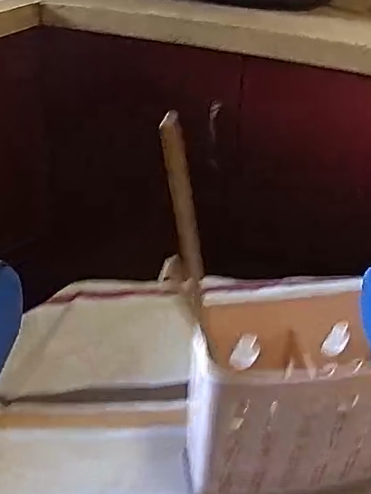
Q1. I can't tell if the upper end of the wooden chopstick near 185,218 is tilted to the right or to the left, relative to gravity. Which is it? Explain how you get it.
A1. Ends: upper 168,111; lower 202,325
Axis, lower to upper (right, down, forward): (-0.14, -0.87, -0.47)
Up: (0.05, -0.82, -0.57)
Result: To the left

